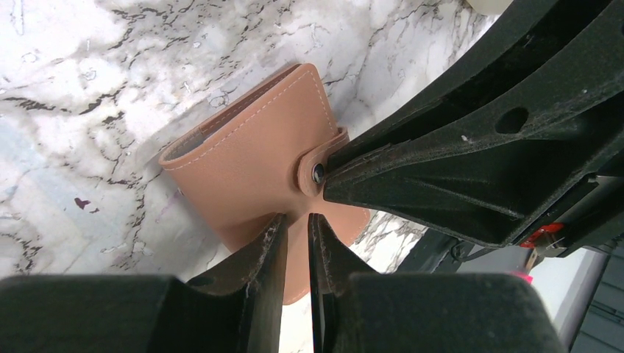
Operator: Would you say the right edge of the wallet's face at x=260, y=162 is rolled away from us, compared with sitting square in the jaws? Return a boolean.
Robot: True
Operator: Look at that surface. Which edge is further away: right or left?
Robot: Right
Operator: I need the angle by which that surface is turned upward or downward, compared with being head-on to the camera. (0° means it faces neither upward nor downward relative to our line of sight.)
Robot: 17 deg down
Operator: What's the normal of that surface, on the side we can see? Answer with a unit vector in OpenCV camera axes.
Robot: (0.63, 0.28, -0.72)
